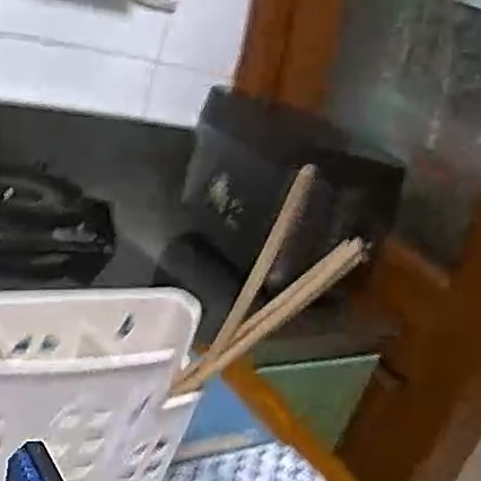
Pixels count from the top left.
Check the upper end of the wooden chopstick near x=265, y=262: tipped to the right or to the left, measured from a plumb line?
to the right
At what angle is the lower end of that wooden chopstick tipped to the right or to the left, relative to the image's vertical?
27° to the left
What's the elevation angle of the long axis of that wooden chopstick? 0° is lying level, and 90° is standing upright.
77°
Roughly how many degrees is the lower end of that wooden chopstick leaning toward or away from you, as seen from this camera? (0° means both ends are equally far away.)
7° away from me
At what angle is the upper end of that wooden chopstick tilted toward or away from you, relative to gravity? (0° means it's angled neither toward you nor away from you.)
9° away from me
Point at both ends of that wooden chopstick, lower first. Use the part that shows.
x=213, y=357 and x=311, y=164
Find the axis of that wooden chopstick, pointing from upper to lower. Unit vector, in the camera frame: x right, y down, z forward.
(-0.47, 0.88, 0.11)
